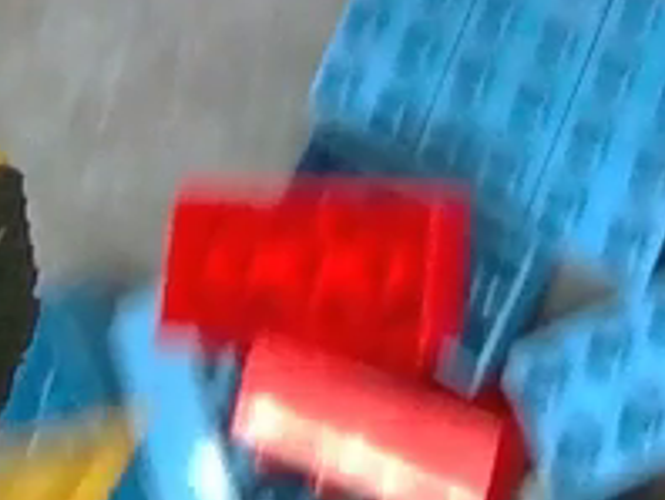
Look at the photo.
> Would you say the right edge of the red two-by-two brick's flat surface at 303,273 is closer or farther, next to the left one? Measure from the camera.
Closer.
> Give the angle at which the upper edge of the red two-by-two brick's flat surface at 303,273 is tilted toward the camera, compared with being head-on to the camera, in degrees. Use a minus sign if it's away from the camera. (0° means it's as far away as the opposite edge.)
5
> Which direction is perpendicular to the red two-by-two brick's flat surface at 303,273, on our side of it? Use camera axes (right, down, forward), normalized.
[-0.41, 0.07, -0.91]
